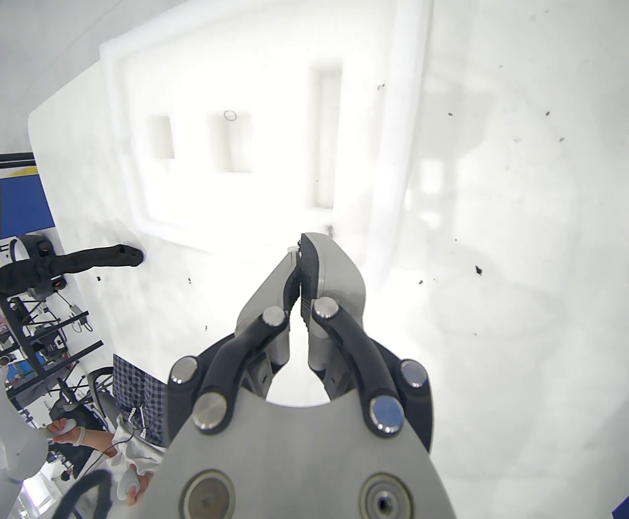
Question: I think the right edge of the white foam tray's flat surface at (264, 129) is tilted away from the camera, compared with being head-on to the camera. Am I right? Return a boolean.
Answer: False

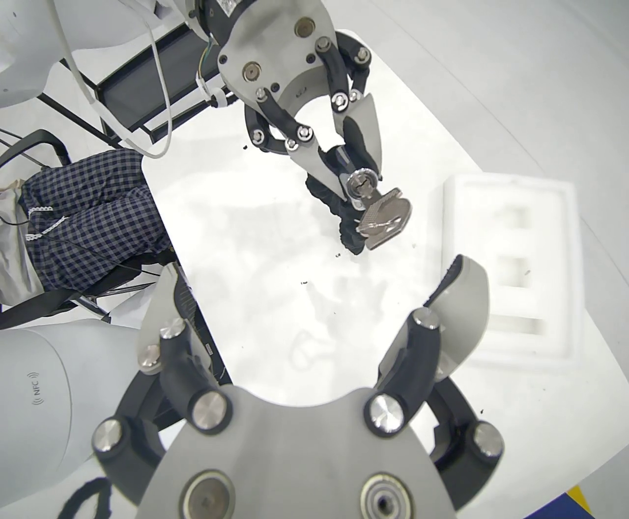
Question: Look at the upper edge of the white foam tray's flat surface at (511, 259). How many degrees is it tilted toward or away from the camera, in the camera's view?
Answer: Away from the camera by 6 deg

